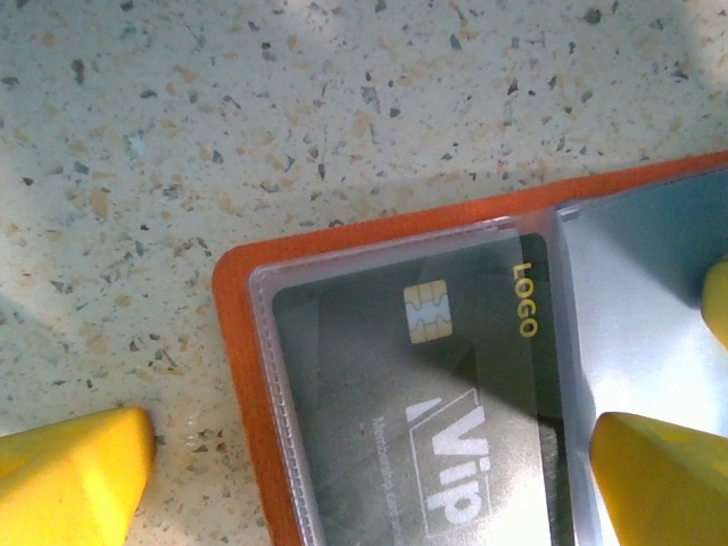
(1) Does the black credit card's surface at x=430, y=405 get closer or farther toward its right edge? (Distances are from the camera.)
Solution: Farther.
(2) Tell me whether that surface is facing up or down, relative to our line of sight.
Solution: Down.
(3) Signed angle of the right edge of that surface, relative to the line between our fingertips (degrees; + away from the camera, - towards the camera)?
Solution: 8
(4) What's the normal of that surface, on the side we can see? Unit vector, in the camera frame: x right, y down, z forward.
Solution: (0.12, 0.11, -0.99)
